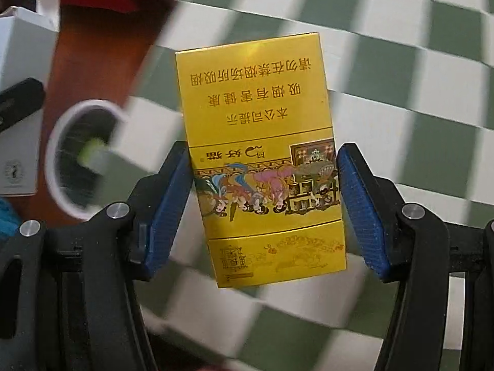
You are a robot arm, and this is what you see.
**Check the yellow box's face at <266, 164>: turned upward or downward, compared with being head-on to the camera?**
Downward.

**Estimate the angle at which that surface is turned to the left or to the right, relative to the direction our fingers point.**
To the right by 1 degree.

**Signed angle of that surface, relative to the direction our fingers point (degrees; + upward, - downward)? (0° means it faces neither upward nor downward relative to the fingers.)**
19

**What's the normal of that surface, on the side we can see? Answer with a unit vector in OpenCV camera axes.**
(-0.04, 0.29, -0.96)

